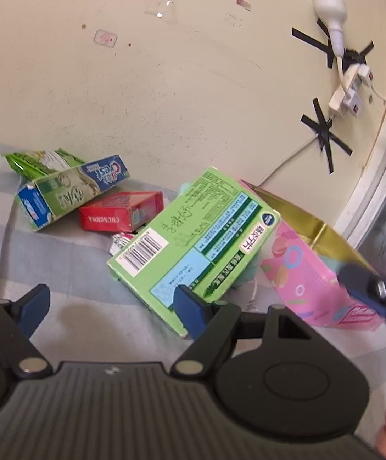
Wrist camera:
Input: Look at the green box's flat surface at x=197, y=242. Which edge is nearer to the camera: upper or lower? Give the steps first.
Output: Normal (right, down, forward): x=0.01, y=-0.44, z=-0.90
Result: the lower edge
